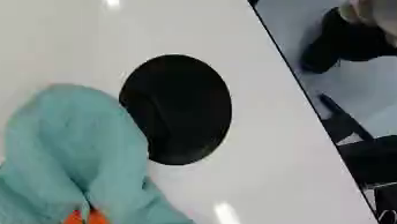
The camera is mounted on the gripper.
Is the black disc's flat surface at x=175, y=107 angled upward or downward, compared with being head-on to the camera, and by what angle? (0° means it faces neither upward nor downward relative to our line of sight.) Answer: Upward by 17°
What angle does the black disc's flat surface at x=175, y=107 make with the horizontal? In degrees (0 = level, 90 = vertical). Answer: 0°
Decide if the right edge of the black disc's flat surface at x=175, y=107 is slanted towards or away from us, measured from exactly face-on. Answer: Away from us
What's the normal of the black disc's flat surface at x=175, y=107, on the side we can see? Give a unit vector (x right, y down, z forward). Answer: (0.33, -0.27, -0.90)
